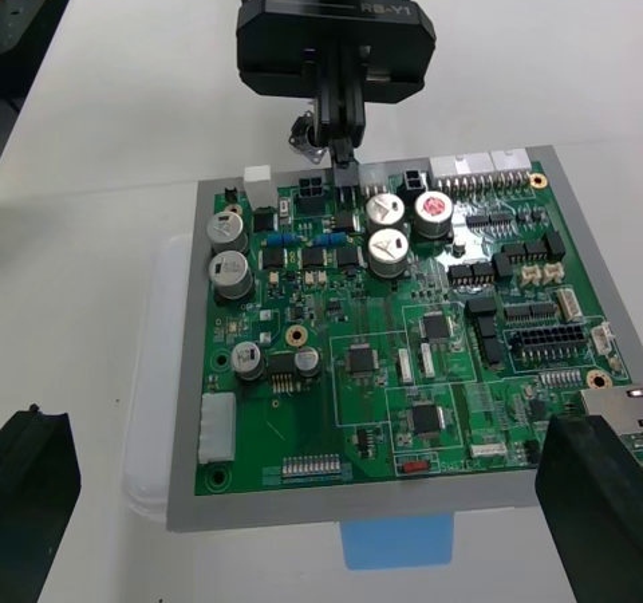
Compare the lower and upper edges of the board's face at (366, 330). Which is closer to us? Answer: the lower edge
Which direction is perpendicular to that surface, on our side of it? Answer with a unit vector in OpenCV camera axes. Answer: x=-0.09, y=-0.41, z=-0.91
